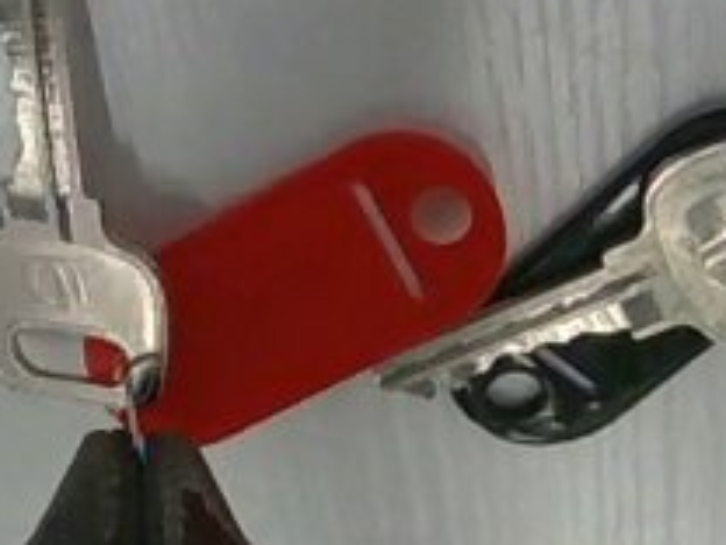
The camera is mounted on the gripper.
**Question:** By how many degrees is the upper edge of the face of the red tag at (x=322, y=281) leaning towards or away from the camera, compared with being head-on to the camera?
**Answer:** towards the camera by 25 degrees

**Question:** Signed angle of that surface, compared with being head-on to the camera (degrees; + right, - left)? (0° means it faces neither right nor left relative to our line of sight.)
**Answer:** -2

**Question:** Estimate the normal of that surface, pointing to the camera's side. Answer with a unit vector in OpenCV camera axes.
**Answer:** x=0.00, y=0.41, z=-0.91

